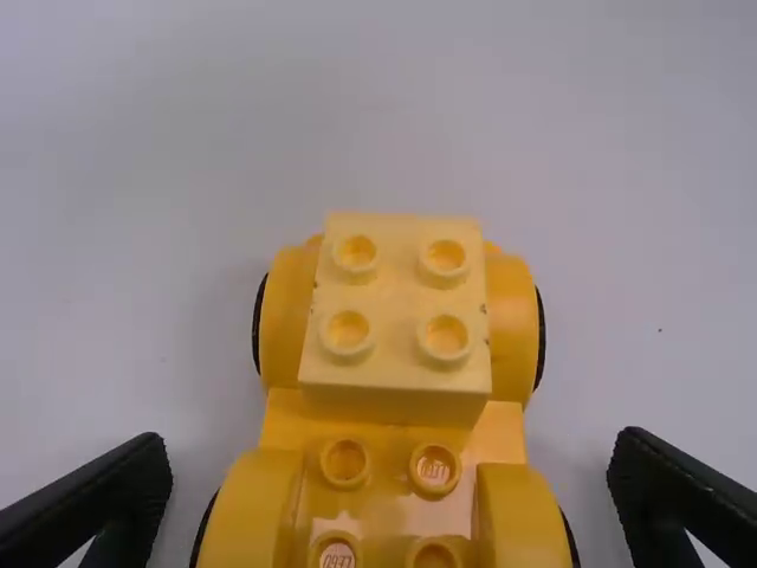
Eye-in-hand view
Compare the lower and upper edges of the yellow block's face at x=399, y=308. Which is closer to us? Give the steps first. Normal (right, down, forward): x=-0.01, y=-0.52, z=-0.86
Result: The lower edge.
